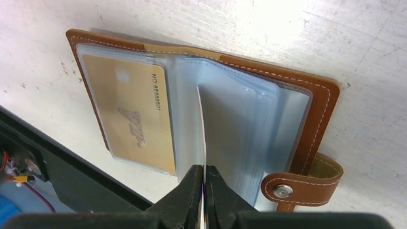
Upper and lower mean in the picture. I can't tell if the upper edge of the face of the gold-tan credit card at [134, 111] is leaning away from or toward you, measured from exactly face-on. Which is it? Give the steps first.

Normal (right, down, forward): x=-0.39, y=0.51, z=-0.76
Result: toward

